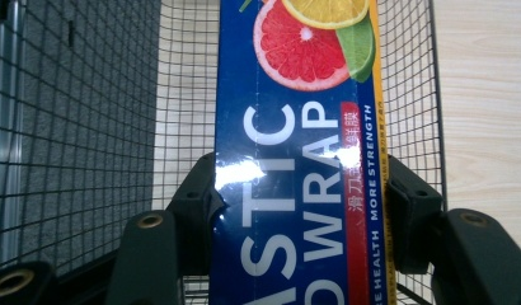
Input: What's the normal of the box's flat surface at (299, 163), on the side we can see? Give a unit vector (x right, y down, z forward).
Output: x=-0.03, y=-0.17, z=-0.98
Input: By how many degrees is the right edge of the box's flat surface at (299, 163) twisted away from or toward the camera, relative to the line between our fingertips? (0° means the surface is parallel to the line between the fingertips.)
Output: 0 degrees.
